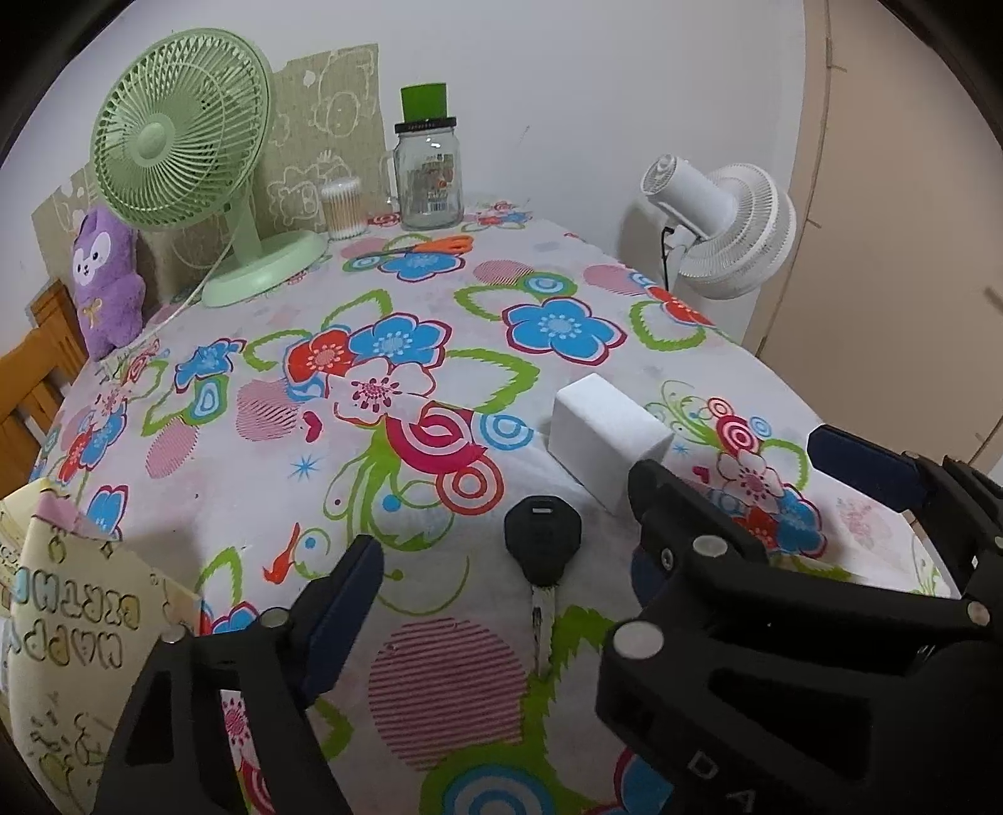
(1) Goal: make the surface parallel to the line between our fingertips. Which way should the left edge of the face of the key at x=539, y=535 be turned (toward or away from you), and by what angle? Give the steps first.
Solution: Normal (right, down, forward): x=-0.07, y=-0.73, z=-0.68
Line between the fingertips: x=1.00, y=0.01, z=0.00
Result: turn it toward me by 5°
